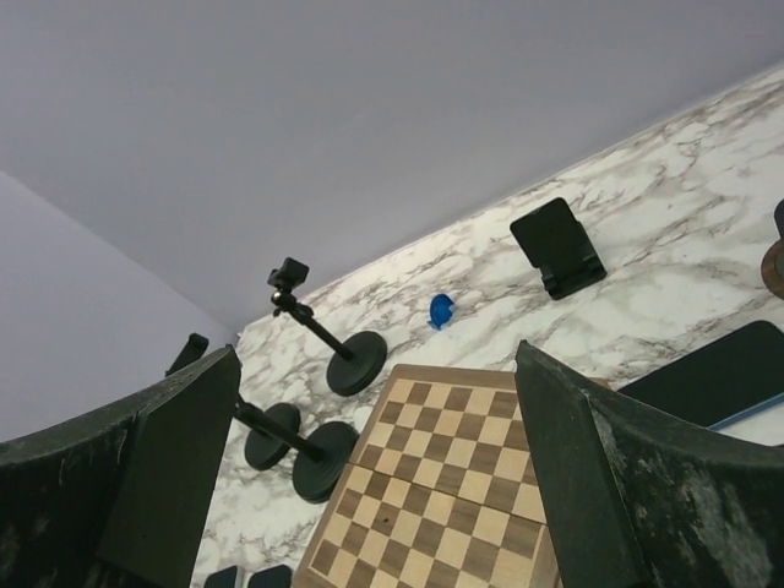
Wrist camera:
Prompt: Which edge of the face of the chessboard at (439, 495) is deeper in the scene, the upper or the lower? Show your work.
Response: Normal (right, down, forward): [-0.60, -0.61, -0.52]
Result: The upper edge

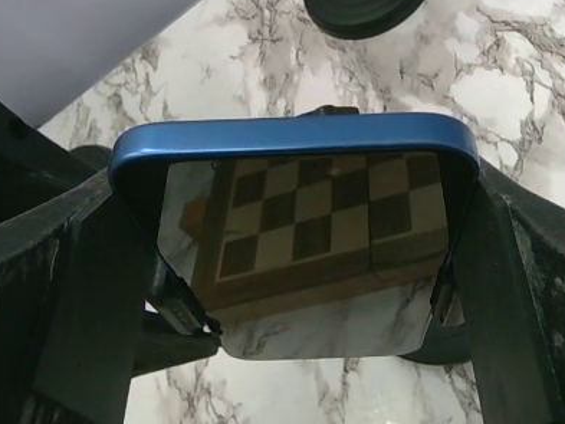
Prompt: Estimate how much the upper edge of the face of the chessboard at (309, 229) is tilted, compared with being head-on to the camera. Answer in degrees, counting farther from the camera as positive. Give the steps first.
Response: Normal (right, down, forward): [-0.03, 0.88, -0.48]
Result: -63

